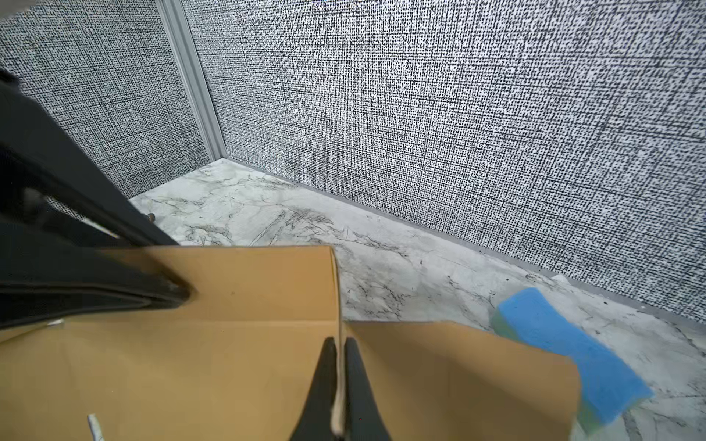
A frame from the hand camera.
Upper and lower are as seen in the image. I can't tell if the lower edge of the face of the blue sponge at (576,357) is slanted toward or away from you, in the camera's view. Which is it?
Toward.
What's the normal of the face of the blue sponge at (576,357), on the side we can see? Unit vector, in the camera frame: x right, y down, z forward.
[-0.08, -0.77, -0.64]
